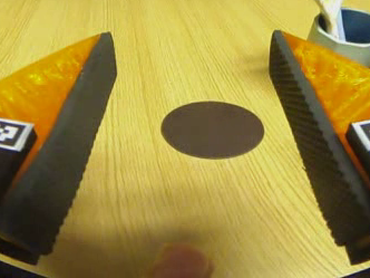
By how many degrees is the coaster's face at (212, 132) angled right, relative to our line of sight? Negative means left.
8

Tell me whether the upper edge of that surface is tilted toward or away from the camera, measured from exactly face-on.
away from the camera

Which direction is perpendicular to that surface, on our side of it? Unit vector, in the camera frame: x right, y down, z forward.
[0.07, -0.59, -0.81]

